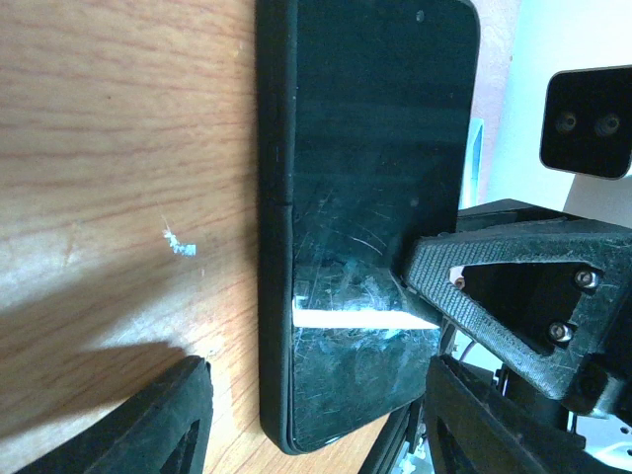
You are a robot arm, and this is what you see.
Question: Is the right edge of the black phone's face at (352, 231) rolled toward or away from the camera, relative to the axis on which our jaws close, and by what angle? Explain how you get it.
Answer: Normal (right, down, forward): [0.55, 0.25, -0.80]
Line between the fingertips: [1.00, -0.01, -0.01]
Result: 34 degrees away.

